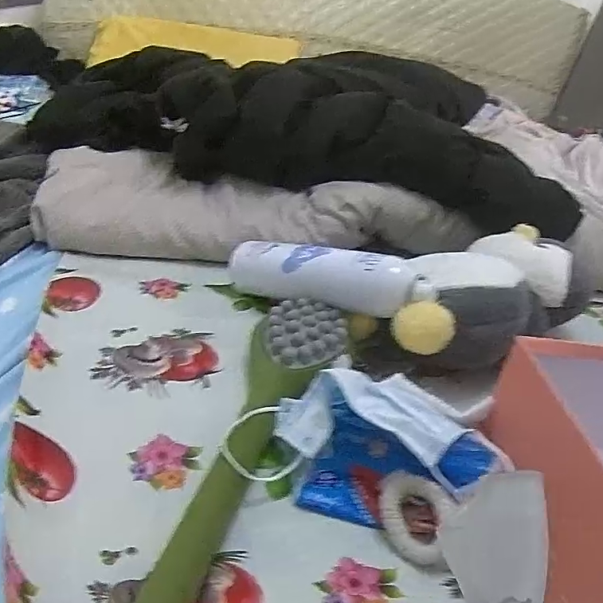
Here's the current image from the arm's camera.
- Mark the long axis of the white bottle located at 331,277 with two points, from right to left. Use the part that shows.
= 434,295 and 229,263
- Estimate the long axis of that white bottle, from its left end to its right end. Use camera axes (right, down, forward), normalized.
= (0.80, 0.16, -0.58)
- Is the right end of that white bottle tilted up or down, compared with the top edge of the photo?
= down
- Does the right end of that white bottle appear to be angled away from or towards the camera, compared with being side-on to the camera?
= towards the camera
